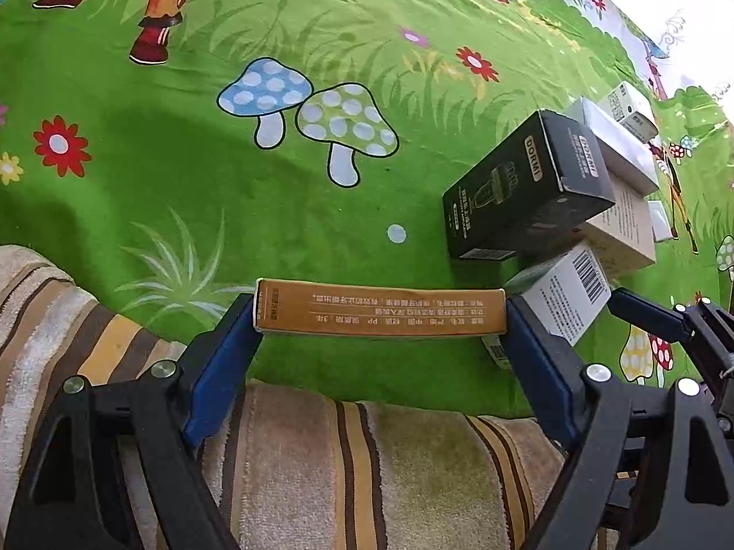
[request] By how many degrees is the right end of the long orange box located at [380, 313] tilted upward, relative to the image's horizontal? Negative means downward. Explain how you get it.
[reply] Ends: right [506, 312]; left [254, 304]
Result: -2
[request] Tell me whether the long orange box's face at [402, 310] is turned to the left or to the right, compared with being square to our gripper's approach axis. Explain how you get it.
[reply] Normal (right, down, forward): [0.11, -0.22, -0.97]
Fingers: [0.02, -0.46, 0.89]
Result: right
